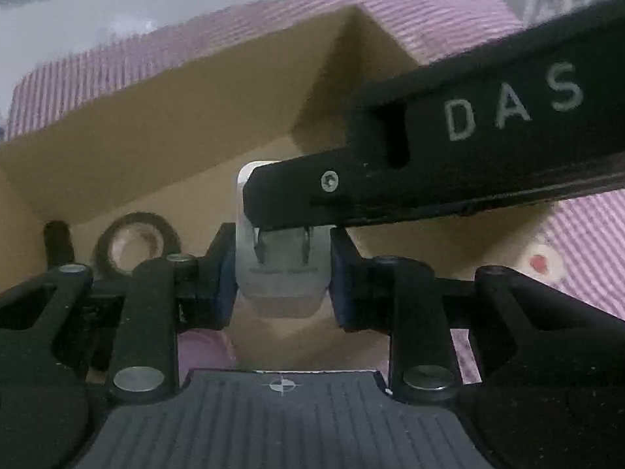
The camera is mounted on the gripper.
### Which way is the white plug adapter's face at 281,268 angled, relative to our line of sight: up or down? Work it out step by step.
Normal (right, down, forward): x=-0.03, y=0.14, z=-0.99
Result: Down

